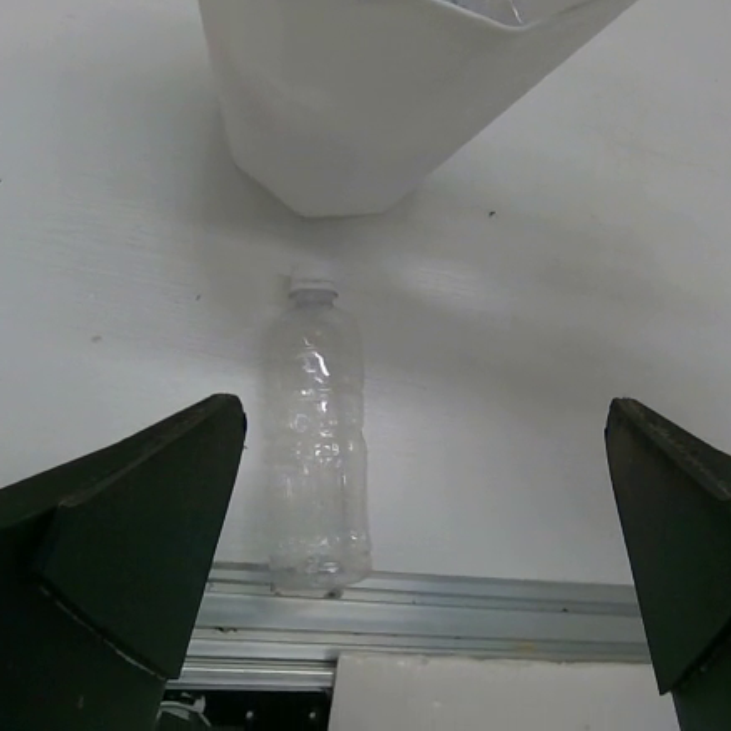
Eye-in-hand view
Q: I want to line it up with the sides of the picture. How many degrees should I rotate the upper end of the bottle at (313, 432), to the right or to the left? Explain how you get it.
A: Ends: upper (311, 276); lower (316, 597)
Result: turn it to the right by 1 degree
